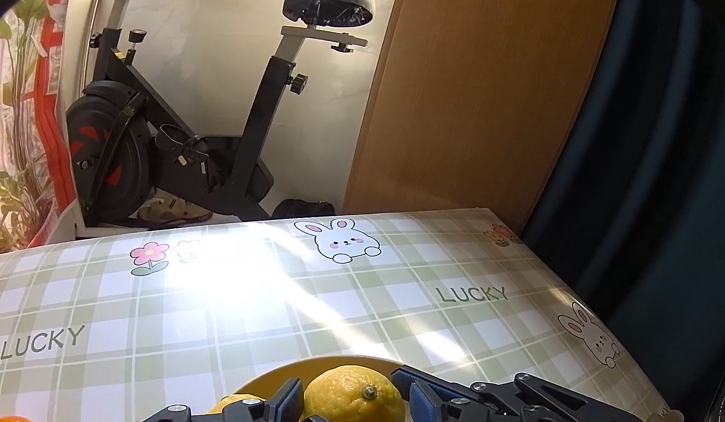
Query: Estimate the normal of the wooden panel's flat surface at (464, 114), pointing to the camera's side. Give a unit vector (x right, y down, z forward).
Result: (-0.09, 0.46, -0.88)
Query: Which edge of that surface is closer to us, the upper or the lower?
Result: the upper edge
